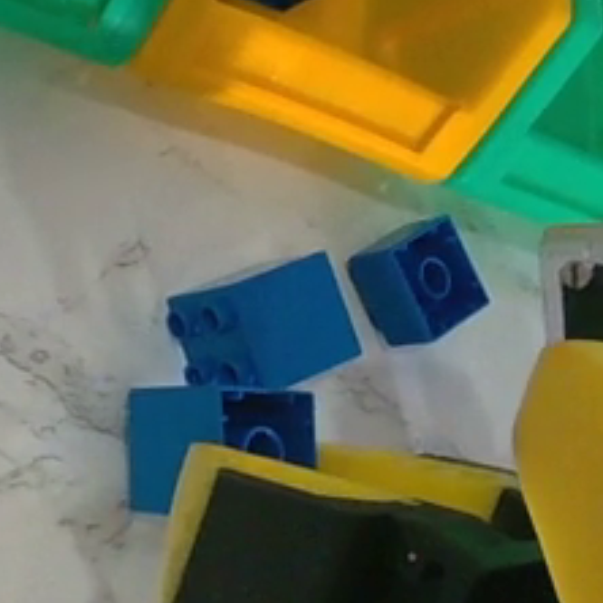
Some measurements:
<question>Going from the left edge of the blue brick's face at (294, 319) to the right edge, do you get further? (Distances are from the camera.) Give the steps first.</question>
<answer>Normal (right, down, forward): [0.65, -0.13, -0.75]
Result: yes</answer>
